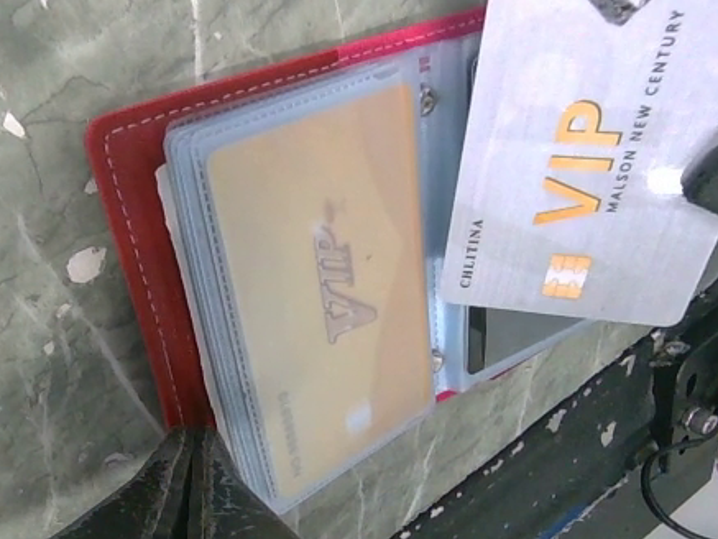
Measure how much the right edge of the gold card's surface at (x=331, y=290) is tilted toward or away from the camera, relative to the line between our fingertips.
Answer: 33 deg away from the camera
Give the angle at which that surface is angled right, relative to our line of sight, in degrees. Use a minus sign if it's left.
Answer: 42
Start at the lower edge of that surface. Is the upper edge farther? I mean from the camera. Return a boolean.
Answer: false
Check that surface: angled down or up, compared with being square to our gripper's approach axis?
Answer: up
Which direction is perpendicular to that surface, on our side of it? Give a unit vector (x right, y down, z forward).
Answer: x=0.68, y=0.22, z=-0.70
